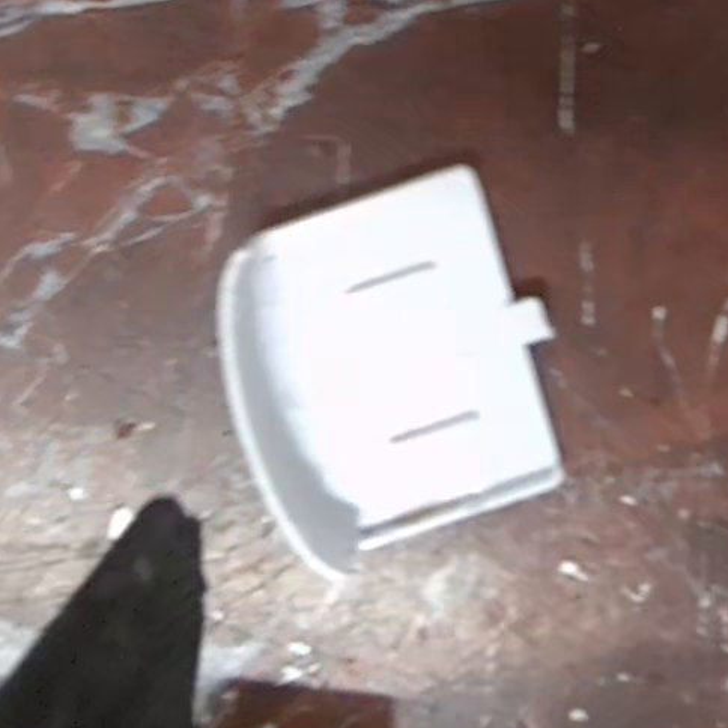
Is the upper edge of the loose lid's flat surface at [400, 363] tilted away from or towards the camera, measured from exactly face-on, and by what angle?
23 degrees towards the camera

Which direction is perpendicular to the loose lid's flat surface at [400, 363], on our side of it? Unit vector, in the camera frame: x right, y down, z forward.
[-0.07, 0.38, -0.92]

